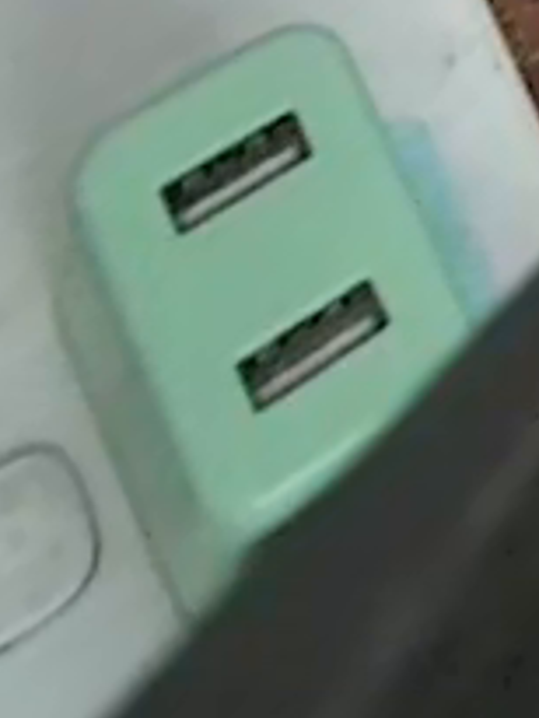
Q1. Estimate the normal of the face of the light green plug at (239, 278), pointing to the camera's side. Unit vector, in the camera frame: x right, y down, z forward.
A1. x=0.07, y=-0.23, z=-0.97

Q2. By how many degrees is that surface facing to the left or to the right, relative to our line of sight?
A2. 4 degrees right

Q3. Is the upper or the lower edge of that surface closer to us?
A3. lower

